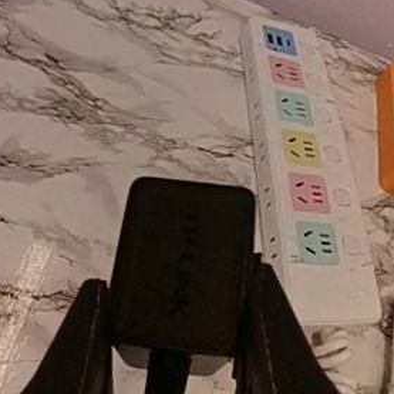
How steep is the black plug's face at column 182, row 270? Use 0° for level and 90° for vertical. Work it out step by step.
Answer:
Normal (right, down, forward): (0.00, -0.42, -0.91)
Up: (0.34, -0.46, -0.82)
Result: 20°
